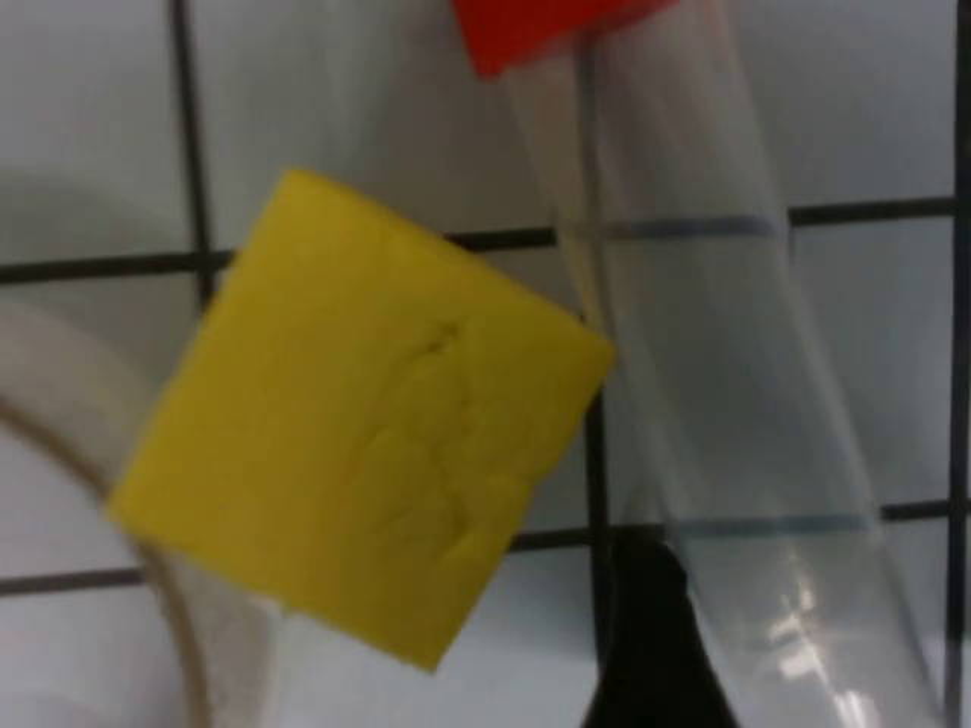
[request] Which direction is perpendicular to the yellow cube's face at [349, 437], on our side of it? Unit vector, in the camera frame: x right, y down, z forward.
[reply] [0.17, 0.07, -0.98]
